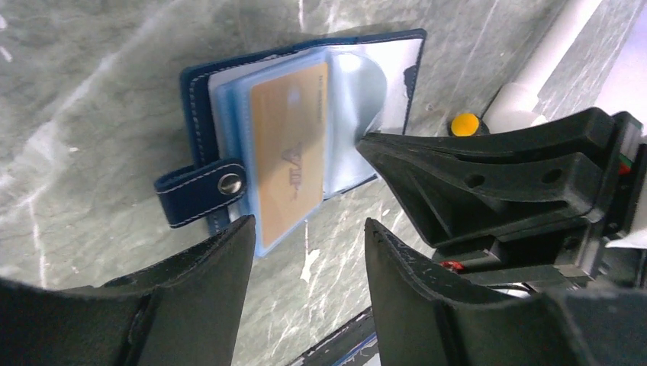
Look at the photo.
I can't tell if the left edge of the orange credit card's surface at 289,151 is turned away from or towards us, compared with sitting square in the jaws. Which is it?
Towards
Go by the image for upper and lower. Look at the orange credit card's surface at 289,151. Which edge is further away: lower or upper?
Lower
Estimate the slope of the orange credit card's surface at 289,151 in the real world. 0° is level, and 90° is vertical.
15 deg
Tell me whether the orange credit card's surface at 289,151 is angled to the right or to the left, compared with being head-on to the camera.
Right
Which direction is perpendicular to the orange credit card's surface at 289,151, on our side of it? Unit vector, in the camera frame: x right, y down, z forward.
[0.79, 0.33, -0.52]
